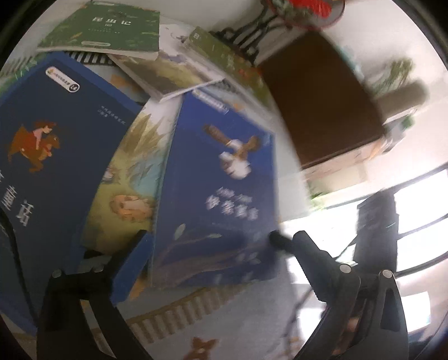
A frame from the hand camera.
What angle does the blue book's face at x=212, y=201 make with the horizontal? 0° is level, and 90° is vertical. 2°
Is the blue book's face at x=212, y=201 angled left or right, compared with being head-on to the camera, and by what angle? right by 37°
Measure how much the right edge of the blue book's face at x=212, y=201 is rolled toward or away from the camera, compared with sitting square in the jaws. away from the camera by 38°
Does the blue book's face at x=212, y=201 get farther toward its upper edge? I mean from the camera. yes
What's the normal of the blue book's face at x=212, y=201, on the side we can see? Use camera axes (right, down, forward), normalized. x=0.63, y=-0.30, z=-0.71
